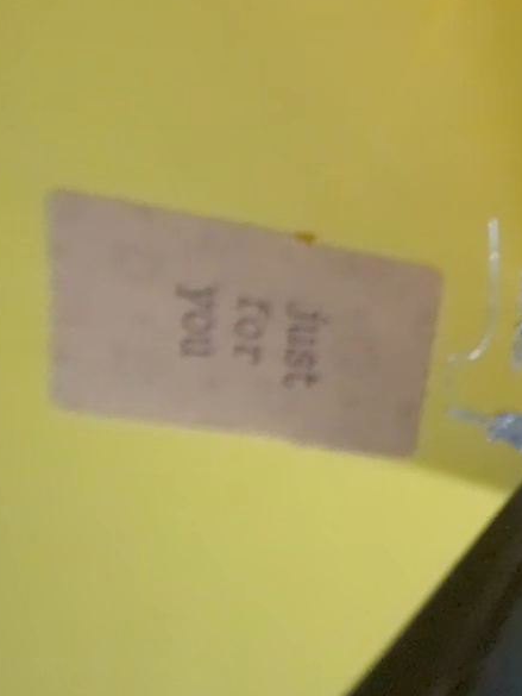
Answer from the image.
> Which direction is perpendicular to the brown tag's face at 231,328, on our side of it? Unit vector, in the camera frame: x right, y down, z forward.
(-0.49, 0.55, -0.68)
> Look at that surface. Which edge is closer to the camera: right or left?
Right.
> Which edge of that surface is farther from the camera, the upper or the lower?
Lower.
